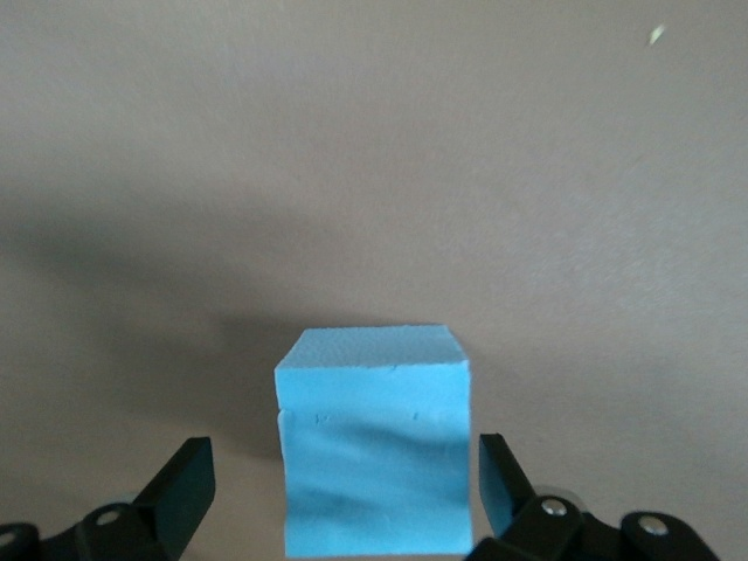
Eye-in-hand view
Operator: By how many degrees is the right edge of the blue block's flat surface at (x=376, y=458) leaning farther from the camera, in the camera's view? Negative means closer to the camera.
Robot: 0
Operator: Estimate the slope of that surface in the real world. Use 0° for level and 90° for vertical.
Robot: 2°
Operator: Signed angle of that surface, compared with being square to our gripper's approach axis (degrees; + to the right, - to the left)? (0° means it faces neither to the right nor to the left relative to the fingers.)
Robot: -1
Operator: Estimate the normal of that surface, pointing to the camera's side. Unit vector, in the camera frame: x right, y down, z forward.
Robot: x=-0.01, y=0.06, z=-1.00
